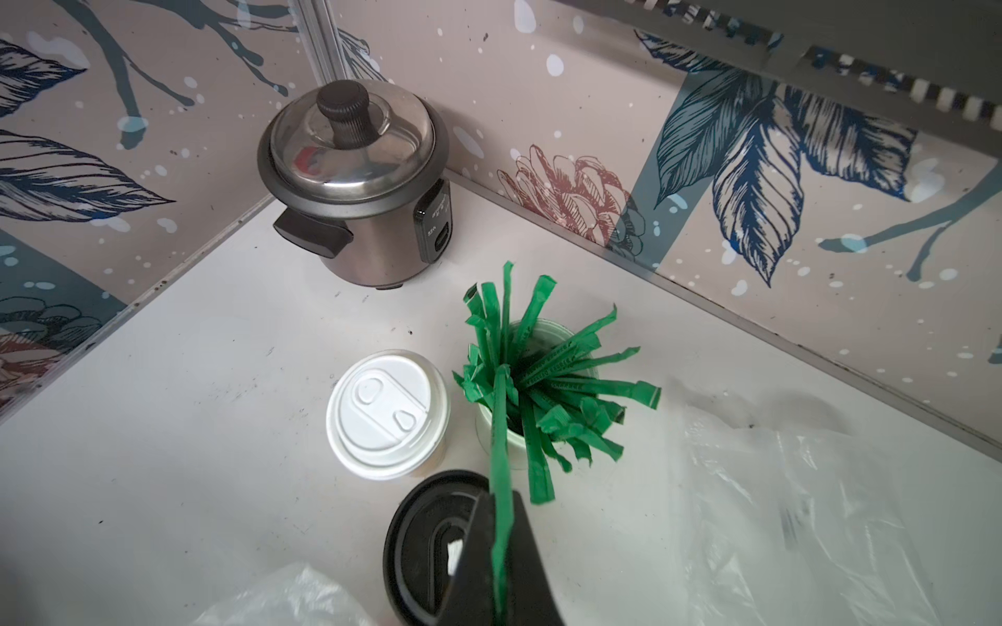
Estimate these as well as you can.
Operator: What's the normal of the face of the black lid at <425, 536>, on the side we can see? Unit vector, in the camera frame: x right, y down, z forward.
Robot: (0.02, -0.50, -0.87)
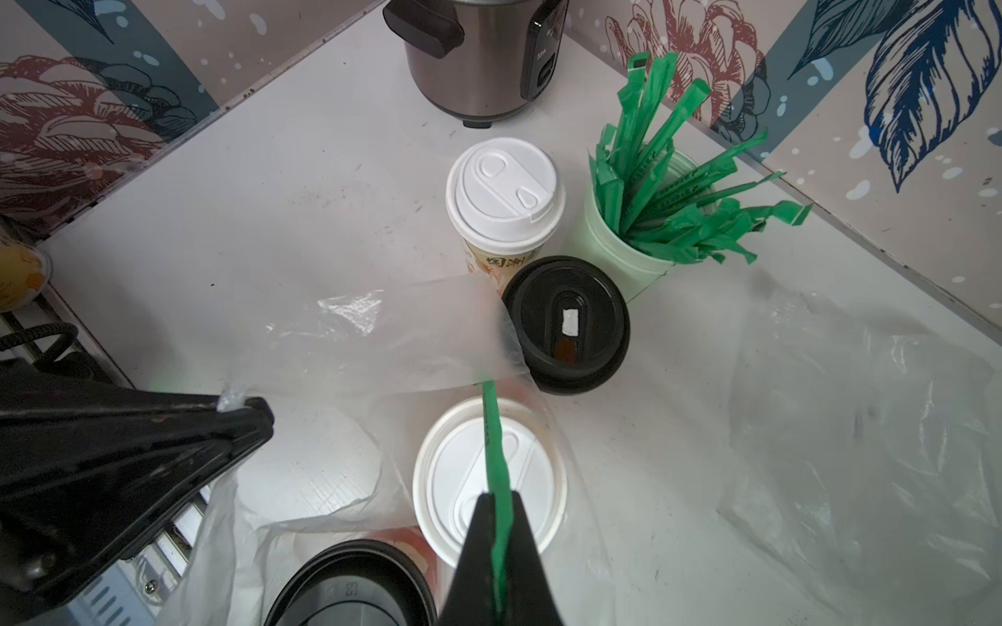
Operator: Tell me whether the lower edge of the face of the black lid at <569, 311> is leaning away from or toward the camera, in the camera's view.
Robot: toward
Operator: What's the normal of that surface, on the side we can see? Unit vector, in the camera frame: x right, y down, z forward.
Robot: (0.04, -0.27, -0.96)
